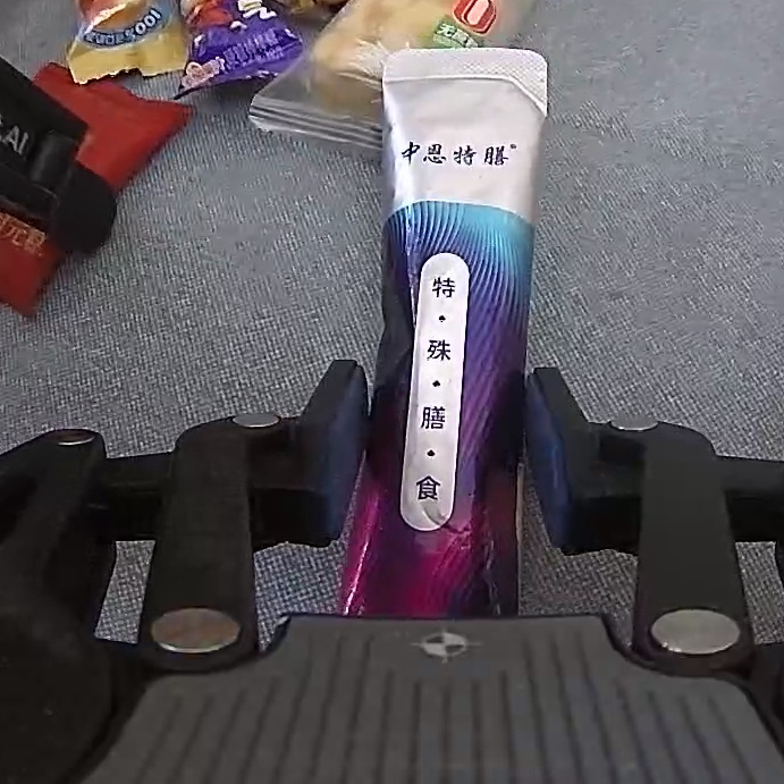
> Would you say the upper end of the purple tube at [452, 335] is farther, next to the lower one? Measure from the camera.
yes
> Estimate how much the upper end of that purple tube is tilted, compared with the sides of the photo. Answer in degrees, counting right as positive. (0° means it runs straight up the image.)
6
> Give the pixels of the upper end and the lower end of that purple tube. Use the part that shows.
[479, 47] and [424, 620]
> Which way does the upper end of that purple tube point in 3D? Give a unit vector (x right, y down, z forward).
[0.12, -0.92, 0.36]
